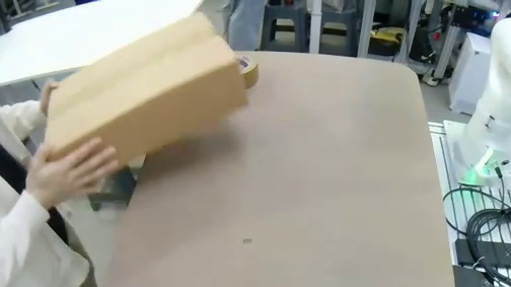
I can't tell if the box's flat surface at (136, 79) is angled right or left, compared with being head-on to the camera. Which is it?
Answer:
left
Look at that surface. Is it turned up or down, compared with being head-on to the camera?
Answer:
up
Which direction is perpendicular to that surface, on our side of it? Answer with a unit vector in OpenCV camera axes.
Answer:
(-0.21, -0.67, -0.71)
